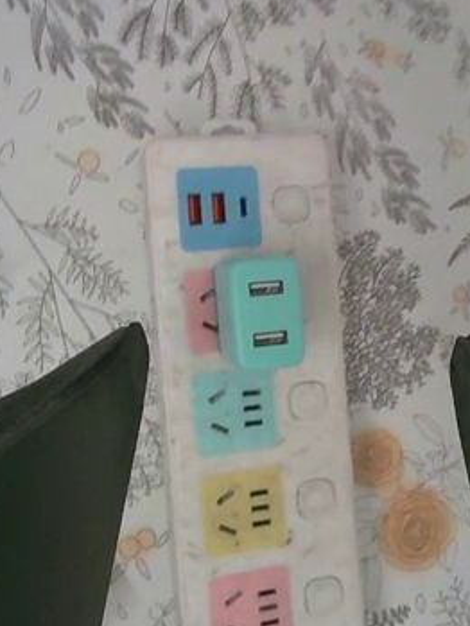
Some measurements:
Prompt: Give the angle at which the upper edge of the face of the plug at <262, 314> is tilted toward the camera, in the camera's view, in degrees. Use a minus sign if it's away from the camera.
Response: 3

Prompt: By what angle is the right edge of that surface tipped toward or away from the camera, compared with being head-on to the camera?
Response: Away from the camera by 12°.

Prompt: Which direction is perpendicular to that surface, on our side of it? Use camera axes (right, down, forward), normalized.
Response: (0.16, 0.05, -0.99)

